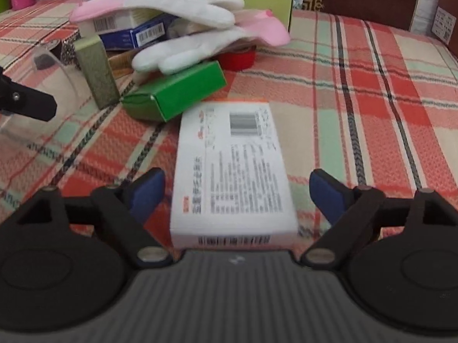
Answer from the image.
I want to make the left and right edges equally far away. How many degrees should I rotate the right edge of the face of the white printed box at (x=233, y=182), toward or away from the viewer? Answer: turn it 1° toward the viewer
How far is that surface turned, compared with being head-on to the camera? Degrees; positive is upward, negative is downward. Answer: 41
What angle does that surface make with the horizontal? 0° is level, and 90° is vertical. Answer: 5°
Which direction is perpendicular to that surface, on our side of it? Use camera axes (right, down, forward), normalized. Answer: x=0.00, y=-0.68, z=-0.73
